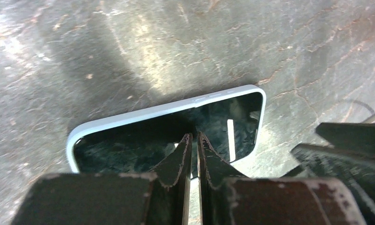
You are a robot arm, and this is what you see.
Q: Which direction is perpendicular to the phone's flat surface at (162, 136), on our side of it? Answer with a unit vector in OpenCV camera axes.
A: (0.44, 0.42, -0.79)
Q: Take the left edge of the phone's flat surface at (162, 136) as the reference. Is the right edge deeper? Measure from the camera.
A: yes
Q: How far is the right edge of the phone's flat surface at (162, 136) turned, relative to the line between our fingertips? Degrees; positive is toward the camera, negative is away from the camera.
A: -28
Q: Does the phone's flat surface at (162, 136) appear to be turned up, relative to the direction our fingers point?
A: yes
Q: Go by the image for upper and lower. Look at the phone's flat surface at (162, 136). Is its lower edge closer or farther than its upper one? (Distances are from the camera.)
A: farther
